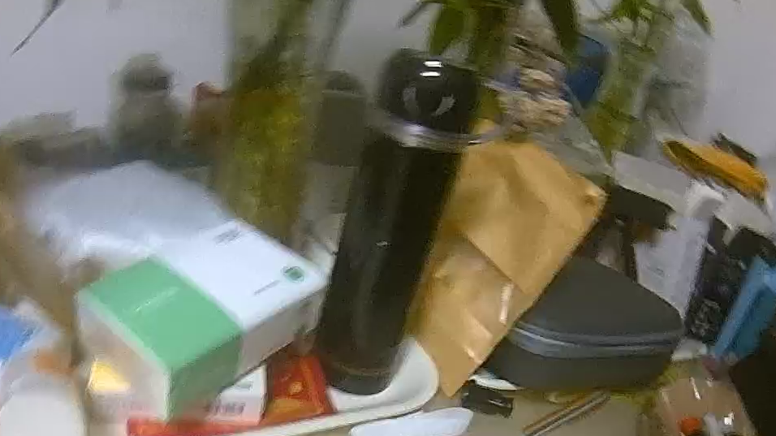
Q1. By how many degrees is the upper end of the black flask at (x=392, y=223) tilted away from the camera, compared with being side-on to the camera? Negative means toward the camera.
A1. -23

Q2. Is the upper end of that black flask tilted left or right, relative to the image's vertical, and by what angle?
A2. 15° right

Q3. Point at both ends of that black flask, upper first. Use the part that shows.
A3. (x=435, y=56) and (x=346, y=391)

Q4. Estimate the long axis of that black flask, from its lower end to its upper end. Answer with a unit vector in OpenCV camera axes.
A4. [0.24, -0.90, -0.35]

